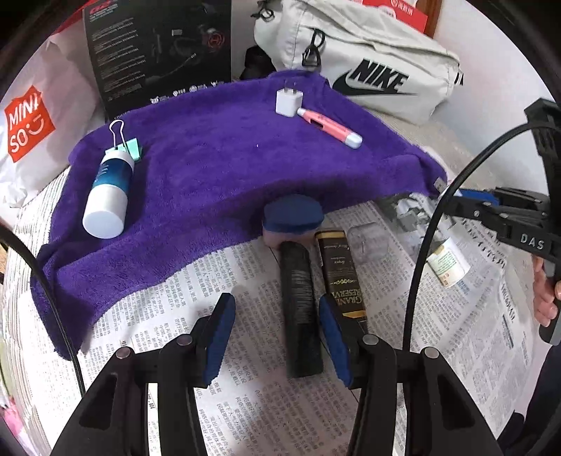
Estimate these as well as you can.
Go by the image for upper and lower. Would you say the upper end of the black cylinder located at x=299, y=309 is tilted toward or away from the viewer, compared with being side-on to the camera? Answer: away from the viewer
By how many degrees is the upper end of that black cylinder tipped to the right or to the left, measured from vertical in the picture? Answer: to the left by 6°
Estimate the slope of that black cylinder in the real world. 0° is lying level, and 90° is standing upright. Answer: 3°
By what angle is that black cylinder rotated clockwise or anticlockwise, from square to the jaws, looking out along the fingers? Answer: anticlockwise by 5°
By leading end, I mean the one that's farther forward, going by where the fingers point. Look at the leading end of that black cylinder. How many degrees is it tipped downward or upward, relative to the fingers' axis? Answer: upward by 48°
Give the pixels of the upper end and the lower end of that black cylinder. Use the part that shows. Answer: x=292, y=241 and x=305, y=377
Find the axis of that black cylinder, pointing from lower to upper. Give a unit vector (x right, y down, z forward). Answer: x=-0.08, y=-0.85, z=0.52
